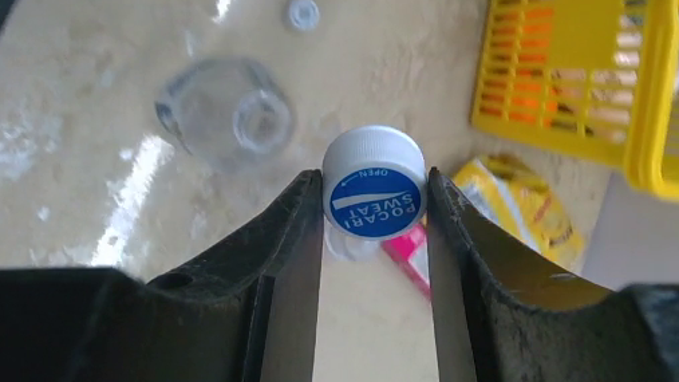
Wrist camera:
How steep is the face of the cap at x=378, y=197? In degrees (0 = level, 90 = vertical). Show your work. Normal (right, down, forward): x=0.00, y=0.64, z=-0.77
Up: x=0.45, y=0.18, z=-0.87
Result: 38°
